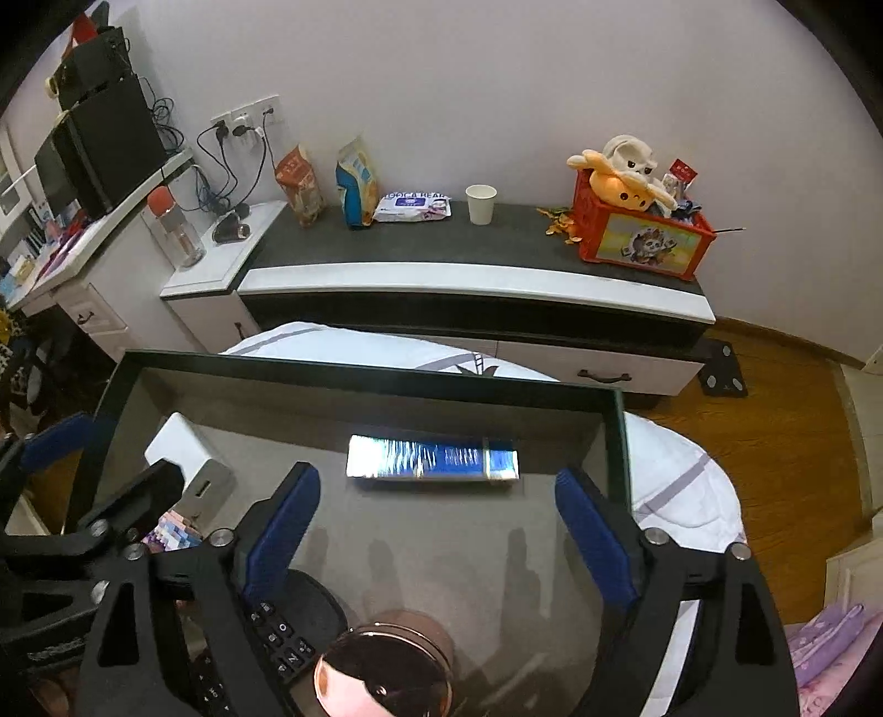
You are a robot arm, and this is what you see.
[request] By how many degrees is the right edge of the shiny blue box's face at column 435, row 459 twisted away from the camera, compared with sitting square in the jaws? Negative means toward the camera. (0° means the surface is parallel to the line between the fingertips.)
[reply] -3
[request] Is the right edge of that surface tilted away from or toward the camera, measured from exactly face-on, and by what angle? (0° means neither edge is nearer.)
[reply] 3 degrees toward.
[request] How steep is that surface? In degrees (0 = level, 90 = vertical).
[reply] 1 degree.
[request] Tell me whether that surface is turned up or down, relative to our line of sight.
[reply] Up.
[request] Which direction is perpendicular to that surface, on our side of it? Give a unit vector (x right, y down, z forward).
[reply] [-0.04, -0.55, -0.84]
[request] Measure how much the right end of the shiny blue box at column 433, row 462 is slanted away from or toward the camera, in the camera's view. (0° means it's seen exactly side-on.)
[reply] 5 degrees toward.
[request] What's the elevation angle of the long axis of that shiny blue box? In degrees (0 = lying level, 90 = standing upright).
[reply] 0 degrees.
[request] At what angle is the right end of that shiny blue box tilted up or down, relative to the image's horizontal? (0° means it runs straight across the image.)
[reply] 2 degrees down.
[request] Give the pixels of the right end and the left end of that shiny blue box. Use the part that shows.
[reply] column 519, row 464 and column 346, row 457
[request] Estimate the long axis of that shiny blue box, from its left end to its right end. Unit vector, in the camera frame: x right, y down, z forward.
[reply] [1.00, 0.02, -0.06]
